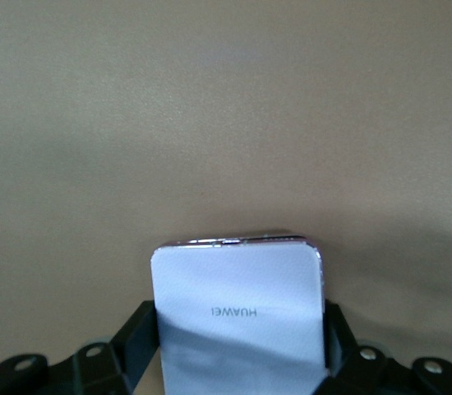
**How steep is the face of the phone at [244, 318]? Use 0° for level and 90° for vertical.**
3 degrees.

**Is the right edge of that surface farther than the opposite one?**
No.

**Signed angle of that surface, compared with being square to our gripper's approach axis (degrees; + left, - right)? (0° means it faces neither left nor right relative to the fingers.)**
7

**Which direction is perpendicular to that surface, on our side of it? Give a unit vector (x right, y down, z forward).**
(-0.23, 0.04, -0.97)

